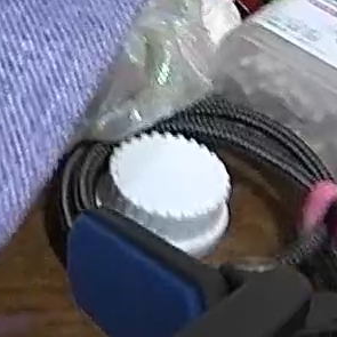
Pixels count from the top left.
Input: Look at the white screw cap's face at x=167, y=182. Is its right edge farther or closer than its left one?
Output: farther
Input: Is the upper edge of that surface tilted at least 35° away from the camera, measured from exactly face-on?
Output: yes
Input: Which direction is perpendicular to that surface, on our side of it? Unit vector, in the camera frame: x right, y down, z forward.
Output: x=0.21, y=-0.72, z=-0.66
